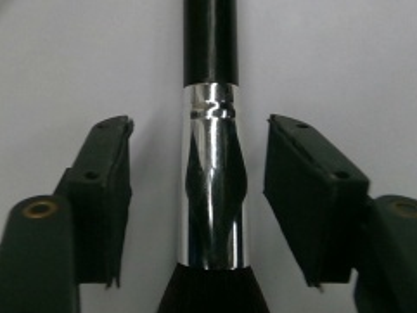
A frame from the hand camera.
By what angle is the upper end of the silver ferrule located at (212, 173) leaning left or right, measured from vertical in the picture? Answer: Left by 2 degrees
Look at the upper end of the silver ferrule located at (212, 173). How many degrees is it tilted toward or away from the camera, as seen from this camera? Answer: Away by 3 degrees
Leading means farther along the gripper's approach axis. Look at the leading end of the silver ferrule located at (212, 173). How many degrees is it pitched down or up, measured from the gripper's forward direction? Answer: Up by 62 degrees
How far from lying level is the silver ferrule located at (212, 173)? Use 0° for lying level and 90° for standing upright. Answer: 4 degrees
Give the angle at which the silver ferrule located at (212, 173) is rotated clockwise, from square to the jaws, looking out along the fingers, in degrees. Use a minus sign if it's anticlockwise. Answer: -1
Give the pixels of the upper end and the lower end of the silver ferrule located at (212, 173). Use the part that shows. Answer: (209, 84) and (215, 269)
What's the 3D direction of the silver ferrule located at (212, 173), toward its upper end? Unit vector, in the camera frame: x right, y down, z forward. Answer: (-0.03, -0.99, 0.10)
